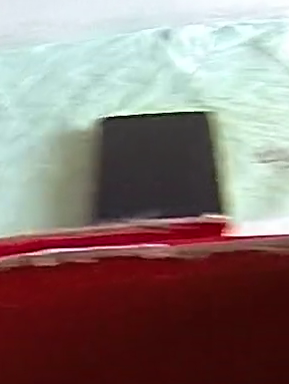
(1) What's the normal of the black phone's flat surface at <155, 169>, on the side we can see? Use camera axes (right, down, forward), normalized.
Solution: x=-0.10, y=-0.78, z=-0.62
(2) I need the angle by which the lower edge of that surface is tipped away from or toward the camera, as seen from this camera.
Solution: 53° toward.
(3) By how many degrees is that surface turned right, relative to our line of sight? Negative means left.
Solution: -9
